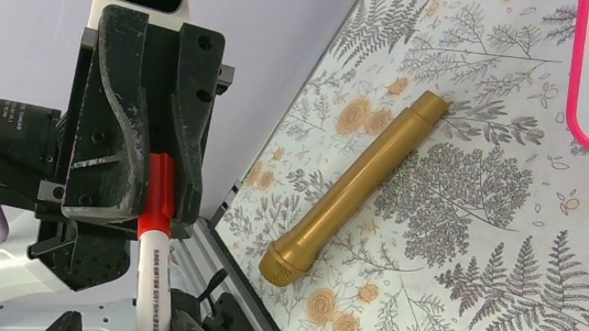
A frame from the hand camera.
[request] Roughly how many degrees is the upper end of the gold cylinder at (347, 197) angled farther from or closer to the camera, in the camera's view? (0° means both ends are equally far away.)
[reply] 7° closer to the camera.
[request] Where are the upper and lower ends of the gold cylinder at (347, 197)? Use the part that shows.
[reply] (440, 98) and (268, 280)
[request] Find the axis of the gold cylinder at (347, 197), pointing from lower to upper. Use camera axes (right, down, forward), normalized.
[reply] x=0.62, y=-0.77, z=-0.13
